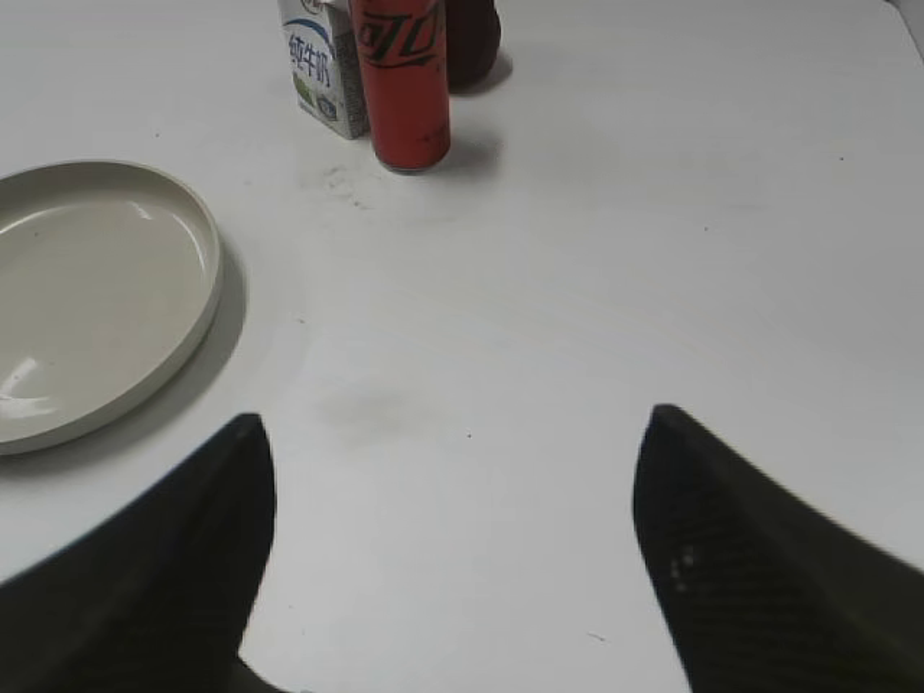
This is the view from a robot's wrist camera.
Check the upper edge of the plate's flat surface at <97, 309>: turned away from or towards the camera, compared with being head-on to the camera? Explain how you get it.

Normal (right, down, forward): x=-0.05, y=-0.57, z=-0.82
Result: Away from the camera

